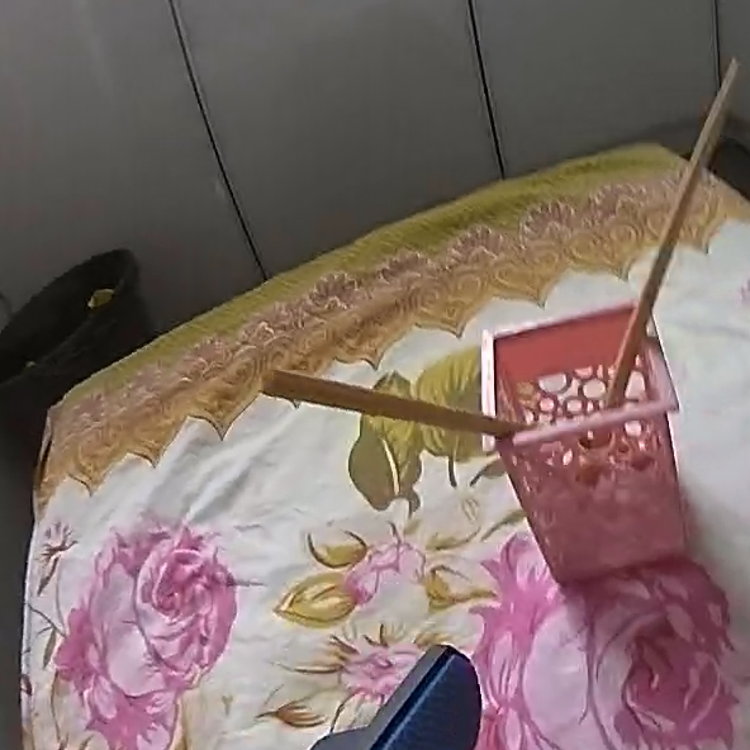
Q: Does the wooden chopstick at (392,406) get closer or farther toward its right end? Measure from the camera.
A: farther
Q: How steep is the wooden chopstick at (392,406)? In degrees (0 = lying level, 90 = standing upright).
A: 49 deg
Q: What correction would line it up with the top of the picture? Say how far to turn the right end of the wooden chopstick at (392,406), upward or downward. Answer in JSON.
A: {"turn": "up", "degrees": 11}
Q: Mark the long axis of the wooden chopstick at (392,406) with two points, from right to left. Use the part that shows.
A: (520,432) and (264,380)
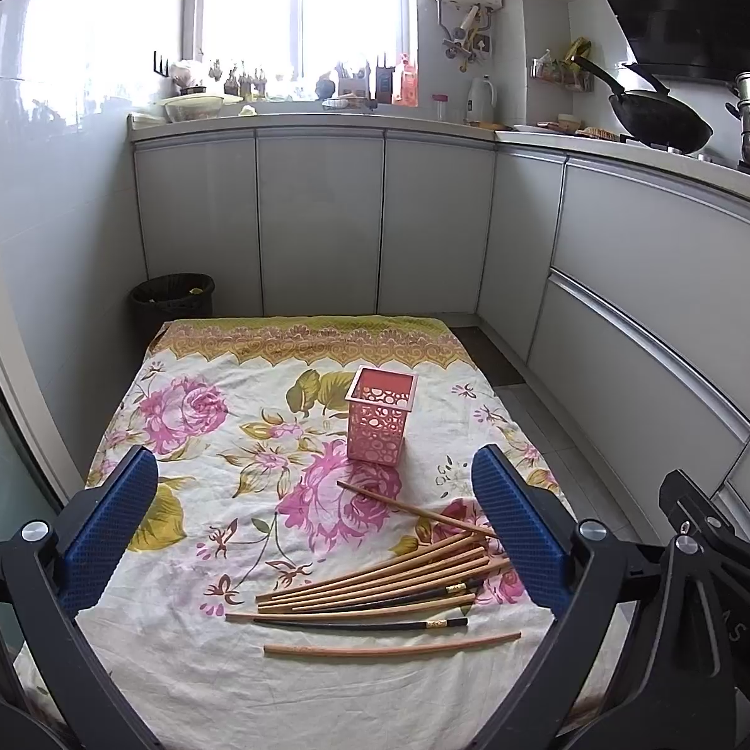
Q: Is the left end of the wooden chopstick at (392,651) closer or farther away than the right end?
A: closer
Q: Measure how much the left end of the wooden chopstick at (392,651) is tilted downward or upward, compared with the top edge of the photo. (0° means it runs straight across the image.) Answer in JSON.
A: {"direction": "down", "degrees": 3}
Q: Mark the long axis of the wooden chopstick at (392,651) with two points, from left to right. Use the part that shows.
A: (263,647) and (520,634)
